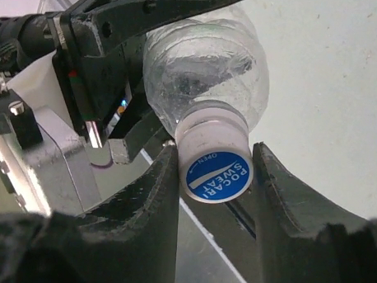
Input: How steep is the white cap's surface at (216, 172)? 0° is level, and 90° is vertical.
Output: 47 deg
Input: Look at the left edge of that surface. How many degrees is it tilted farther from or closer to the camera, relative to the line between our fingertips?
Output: closer to the camera by 6 deg
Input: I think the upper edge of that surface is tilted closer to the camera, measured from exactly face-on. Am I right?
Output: yes
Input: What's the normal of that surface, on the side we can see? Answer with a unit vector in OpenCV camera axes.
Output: [0.02, 0.54, -0.84]
